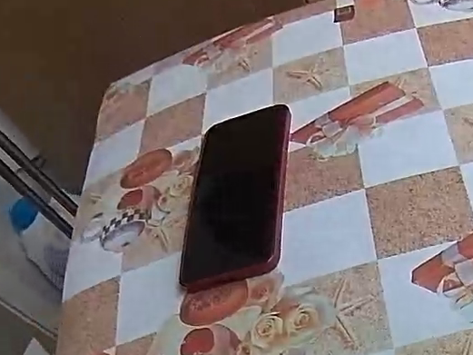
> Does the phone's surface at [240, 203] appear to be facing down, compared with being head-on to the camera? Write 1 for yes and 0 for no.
0
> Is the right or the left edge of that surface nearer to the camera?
The right edge
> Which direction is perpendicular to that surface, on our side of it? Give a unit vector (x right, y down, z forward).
(-0.41, -0.64, -0.65)
